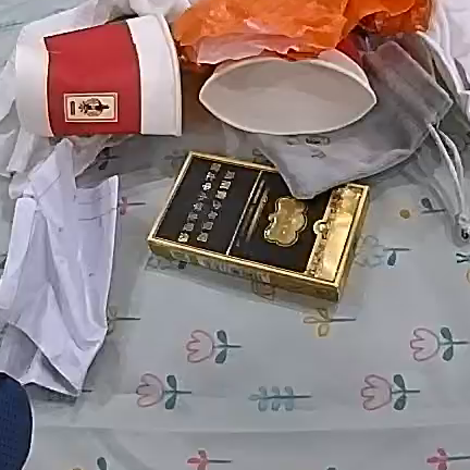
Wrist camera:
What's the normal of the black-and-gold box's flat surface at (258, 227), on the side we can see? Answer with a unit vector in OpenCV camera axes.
x=-0.18, y=-0.50, z=-0.85
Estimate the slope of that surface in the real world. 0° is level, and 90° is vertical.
1 degree
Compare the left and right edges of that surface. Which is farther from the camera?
left
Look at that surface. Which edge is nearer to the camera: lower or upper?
lower
